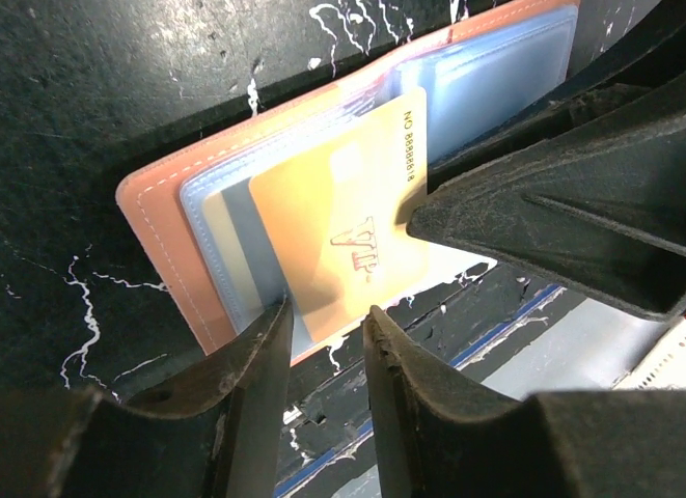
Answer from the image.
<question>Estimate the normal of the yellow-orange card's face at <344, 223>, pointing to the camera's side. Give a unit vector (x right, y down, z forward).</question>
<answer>x=0.51, y=0.53, z=-0.68</answer>
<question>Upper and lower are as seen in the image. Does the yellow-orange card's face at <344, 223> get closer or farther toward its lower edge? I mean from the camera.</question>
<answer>Farther</answer>
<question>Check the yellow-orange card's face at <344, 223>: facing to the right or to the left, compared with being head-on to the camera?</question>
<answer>To the right</answer>
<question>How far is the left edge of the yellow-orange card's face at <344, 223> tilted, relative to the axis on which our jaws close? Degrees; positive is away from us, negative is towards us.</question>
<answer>-29</answer>
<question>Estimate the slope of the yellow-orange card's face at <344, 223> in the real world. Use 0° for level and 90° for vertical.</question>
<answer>4 degrees</answer>
